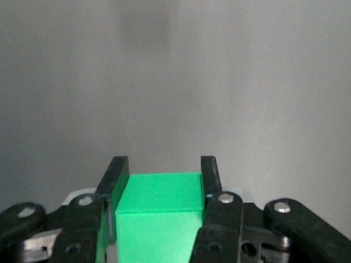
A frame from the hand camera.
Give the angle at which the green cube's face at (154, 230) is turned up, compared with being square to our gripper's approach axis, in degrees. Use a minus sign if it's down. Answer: -1
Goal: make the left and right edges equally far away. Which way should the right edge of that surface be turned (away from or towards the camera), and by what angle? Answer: Turn it 5° away from the camera
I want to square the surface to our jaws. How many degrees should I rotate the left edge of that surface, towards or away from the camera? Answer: 0°
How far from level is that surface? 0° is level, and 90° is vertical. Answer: 10°
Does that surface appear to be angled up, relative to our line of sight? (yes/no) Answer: No
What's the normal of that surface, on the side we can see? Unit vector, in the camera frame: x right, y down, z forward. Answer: [-0.03, 0.29, -0.96]
